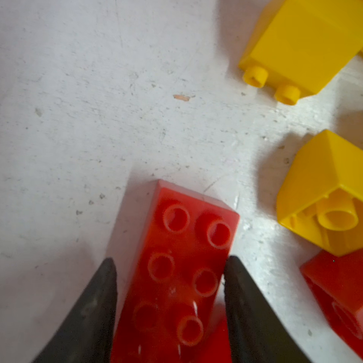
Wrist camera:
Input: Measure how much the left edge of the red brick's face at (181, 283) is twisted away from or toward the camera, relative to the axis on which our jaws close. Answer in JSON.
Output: {"direction": "toward", "degrees": 2}
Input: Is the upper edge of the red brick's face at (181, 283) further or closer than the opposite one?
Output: closer
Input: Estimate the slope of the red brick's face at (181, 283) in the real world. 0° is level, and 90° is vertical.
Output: 3°
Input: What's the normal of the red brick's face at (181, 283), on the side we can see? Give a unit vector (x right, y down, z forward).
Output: x=0.10, y=0.12, z=-0.99
